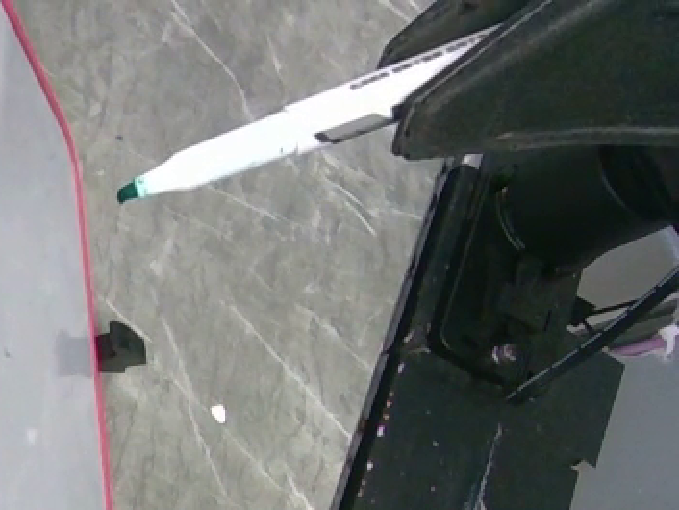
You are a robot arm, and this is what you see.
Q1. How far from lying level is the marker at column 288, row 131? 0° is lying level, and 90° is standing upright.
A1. 32 degrees

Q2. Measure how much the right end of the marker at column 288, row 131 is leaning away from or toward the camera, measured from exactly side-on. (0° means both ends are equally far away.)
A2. 11 degrees away from the camera

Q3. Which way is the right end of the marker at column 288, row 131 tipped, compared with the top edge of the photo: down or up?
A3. Up

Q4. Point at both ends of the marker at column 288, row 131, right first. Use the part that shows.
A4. column 500, row 44 and column 118, row 200

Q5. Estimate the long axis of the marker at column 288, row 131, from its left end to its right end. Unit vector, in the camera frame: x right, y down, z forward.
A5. (0.93, -0.31, 0.20)

